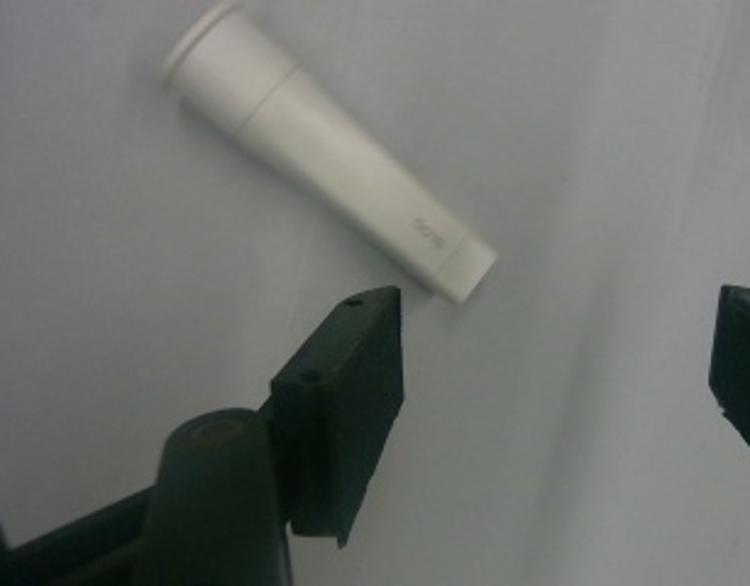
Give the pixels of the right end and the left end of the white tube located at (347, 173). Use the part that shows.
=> (478, 283) and (184, 35)
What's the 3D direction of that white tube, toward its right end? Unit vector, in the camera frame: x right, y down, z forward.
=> [0.77, 0.58, 0.27]
